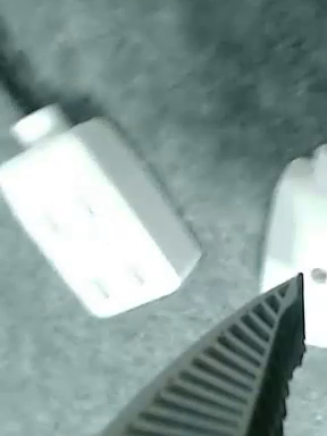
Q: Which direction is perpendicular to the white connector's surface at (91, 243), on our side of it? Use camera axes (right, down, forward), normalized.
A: x=-0.33, y=0.41, z=-0.85
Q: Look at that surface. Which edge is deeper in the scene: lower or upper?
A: the lower edge
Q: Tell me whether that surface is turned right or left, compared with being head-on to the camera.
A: left
